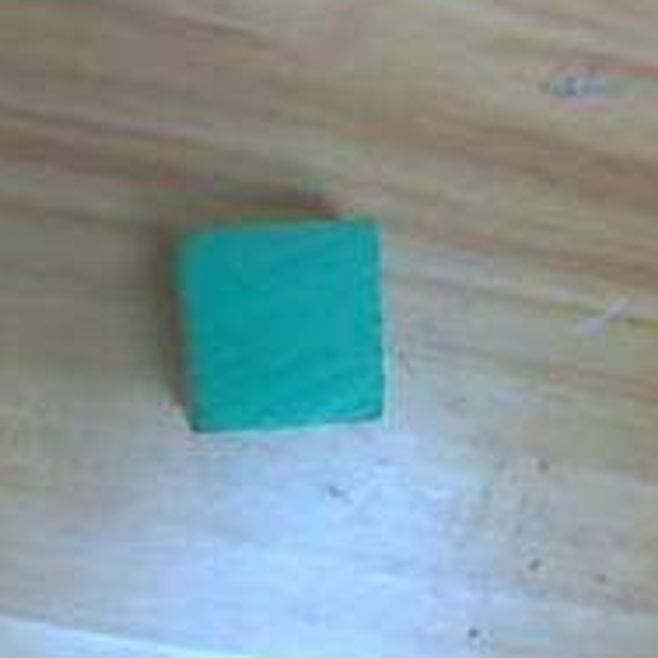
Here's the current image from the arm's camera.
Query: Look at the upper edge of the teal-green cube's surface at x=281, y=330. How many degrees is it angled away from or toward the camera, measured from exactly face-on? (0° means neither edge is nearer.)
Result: toward by 2 deg
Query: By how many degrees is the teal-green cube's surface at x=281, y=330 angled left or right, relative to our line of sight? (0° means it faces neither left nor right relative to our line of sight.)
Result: right by 7 deg
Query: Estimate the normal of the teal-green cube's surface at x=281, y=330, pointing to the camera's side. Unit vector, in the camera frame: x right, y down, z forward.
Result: (0.16, 0.04, -0.99)
